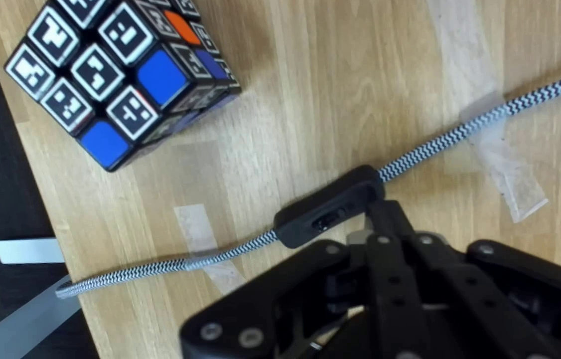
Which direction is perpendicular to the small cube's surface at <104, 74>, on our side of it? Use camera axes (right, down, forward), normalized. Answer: (-0.22, 0.31, -0.93)
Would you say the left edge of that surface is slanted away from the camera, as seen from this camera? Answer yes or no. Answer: Yes.
